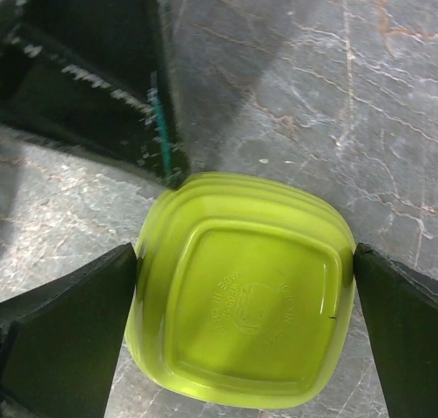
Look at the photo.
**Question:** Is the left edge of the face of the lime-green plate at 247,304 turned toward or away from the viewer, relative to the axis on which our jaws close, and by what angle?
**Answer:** 7 deg toward.

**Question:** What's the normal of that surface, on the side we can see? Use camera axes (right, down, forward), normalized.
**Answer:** [0.04, 0.04, -1.00]

